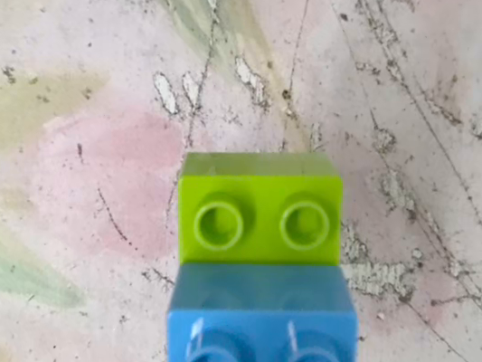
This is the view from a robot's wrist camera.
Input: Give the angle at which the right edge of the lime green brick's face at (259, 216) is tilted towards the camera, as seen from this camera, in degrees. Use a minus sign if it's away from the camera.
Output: -1
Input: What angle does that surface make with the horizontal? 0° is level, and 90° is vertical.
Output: 13 degrees
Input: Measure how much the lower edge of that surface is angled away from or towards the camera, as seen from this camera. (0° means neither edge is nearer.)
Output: 5 degrees away from the camera
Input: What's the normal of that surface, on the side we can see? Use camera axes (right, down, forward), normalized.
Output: [-0.01, 0.03, -1.00]
